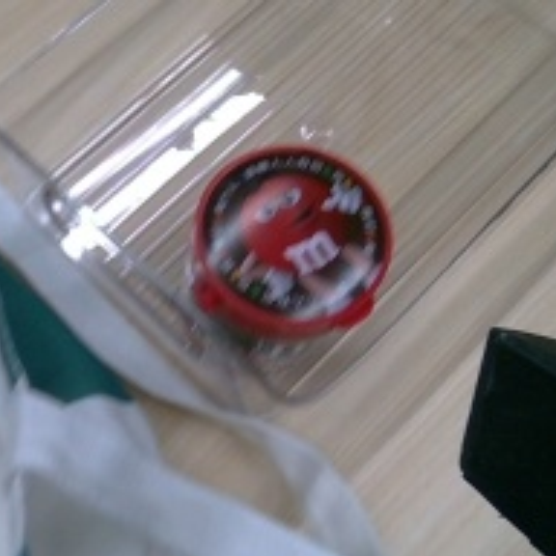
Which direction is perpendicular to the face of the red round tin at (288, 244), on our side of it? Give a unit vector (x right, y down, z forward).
[0.02, -0.31, -0.95]
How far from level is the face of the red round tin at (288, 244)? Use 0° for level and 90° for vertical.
11°.
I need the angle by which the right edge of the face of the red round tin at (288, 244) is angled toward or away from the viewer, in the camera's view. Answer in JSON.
{"direction": "away", "degrees": 2}
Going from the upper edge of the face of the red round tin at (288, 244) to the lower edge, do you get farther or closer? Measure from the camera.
Closer.
